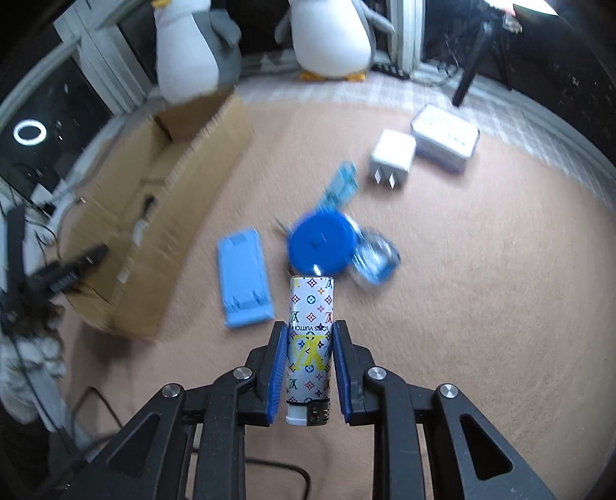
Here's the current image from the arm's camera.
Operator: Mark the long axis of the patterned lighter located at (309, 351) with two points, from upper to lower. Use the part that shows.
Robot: (313, 276) and (305, 425)
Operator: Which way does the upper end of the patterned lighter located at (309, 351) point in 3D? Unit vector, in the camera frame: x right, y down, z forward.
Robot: x=0.05, y=-0.94, z=0.33
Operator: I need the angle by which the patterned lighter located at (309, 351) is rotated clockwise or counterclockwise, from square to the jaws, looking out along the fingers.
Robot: CW by 3°.
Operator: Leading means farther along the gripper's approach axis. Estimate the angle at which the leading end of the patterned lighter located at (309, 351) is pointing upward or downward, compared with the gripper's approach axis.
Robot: Up by 60°.
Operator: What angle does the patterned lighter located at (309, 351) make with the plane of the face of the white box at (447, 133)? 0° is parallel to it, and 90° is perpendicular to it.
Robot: 4°.
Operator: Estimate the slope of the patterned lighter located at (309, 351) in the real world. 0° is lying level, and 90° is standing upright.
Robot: 5°.
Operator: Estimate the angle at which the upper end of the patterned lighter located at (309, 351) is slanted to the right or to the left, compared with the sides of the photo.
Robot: Right by 3°.
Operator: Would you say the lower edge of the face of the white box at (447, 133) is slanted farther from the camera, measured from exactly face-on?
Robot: No.
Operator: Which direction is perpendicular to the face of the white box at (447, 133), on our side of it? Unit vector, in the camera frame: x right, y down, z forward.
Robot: x=-0.17, y=-0.40, z=-0.90
